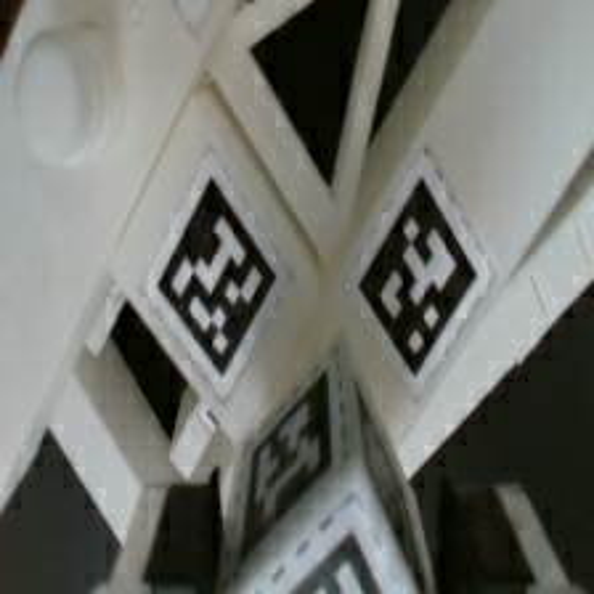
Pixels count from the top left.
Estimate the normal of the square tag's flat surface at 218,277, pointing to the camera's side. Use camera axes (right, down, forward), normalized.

[0.00, 0.33, -0.95]

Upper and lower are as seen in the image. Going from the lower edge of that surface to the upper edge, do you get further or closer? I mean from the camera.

Closer.

